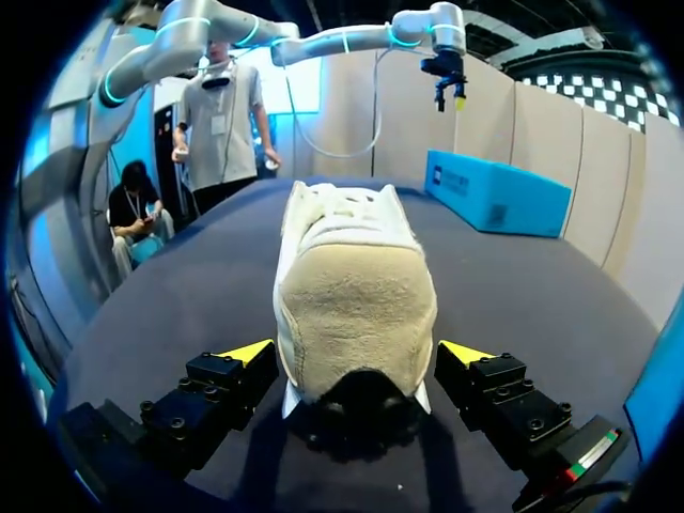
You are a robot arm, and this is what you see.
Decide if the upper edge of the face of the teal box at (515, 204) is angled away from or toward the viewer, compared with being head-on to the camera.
toward the viewer
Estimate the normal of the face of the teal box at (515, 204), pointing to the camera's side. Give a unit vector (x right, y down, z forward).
[0.00, 0.48, -0.87]
